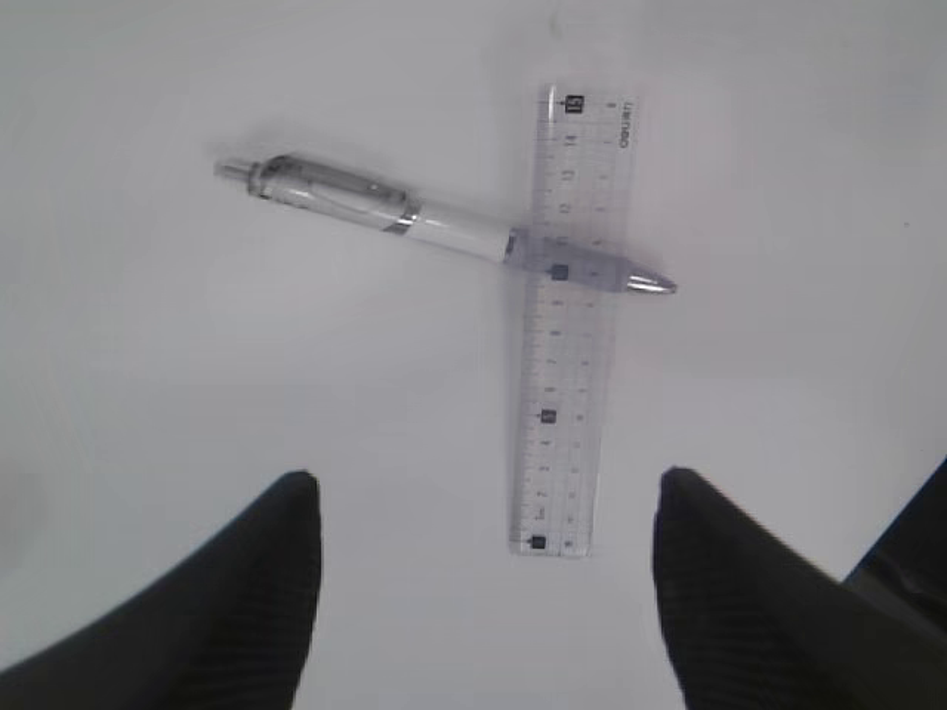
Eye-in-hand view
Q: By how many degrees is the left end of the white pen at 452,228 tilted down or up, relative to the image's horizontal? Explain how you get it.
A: Ends: left 218,158; right 674,294
Result: Up by 17°
